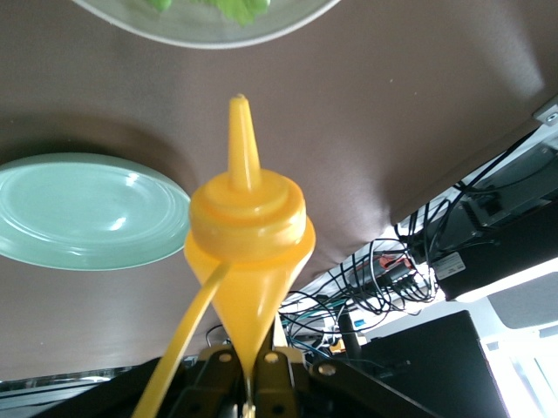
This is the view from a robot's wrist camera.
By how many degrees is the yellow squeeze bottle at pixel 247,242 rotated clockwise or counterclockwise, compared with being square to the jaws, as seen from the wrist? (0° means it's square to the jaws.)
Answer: 0 degrees.
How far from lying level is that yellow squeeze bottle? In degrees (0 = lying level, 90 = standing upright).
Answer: 52 degrees.
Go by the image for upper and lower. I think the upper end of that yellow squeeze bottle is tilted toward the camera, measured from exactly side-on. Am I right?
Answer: Yes.
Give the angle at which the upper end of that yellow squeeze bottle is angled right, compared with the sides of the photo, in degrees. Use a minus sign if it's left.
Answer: -1
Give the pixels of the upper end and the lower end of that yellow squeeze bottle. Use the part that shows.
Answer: 244,95 and 250,401
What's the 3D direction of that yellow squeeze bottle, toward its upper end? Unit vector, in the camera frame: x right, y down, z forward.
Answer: x=-0.01, y=-1.00, z=-0.10
